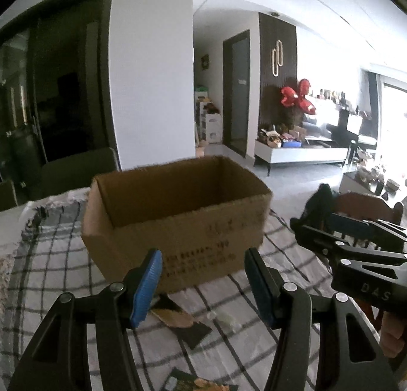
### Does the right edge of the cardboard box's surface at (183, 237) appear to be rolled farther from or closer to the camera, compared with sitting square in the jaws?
farther from the camera

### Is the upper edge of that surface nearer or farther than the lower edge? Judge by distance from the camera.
nearer

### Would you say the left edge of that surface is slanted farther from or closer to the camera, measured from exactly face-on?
closer to the camera

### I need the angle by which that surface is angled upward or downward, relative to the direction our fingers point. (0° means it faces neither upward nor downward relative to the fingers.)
downward by 20 degrees

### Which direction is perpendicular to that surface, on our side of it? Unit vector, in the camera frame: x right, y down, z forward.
x=0.34, y=0.51, z=-0.79

